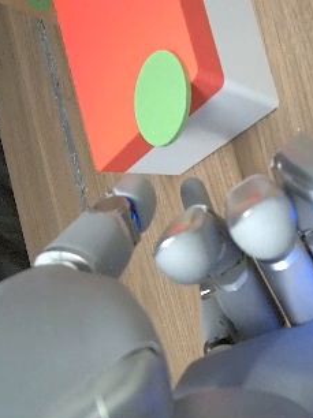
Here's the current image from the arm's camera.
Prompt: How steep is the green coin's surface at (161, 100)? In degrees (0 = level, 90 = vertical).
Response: 2°

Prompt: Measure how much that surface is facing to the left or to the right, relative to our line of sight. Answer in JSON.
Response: {"direction": "left", "degrees": 50}

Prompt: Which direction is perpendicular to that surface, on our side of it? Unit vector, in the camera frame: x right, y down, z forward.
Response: x=-0.78, y=0.03, z=-0.63

